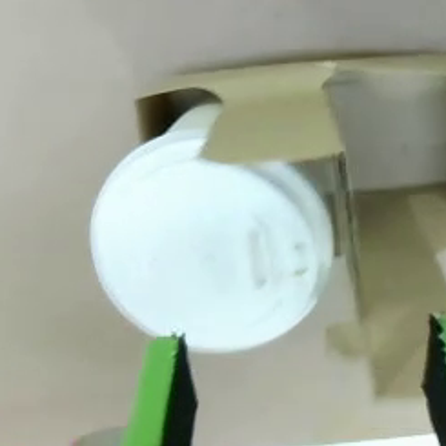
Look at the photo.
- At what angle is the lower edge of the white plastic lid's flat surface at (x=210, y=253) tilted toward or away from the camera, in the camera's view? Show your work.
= Normal (right, down, forward): (-0.17, 0.38, -0.91)
Result: 26° away from the camera
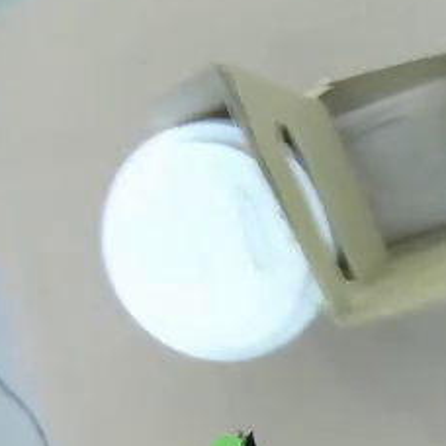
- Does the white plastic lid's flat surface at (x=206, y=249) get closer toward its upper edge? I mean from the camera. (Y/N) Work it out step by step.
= Normal (right, down, forward): (-0.26, 0.19, -0.95)
Result: Y
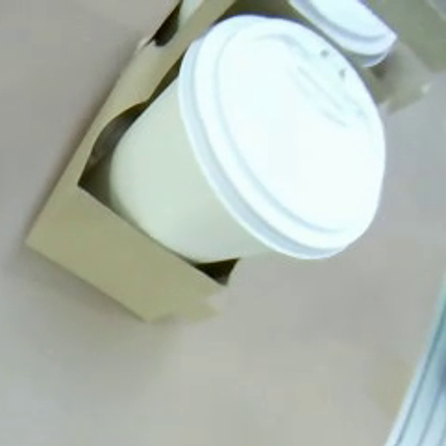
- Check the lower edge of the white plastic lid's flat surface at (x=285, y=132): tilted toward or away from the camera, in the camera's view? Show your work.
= Normal (right, down, forward): (0.50, -0.18, -0.84)
Result: Toward the camera
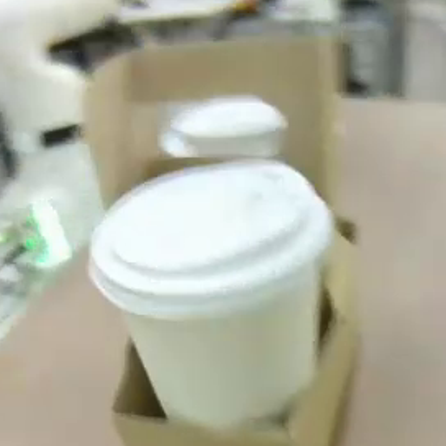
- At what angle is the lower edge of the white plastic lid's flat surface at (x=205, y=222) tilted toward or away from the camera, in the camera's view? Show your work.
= Normal (right, down, forward): (-0.21, -0.78, -0.60)
Result: 53° toward the camera
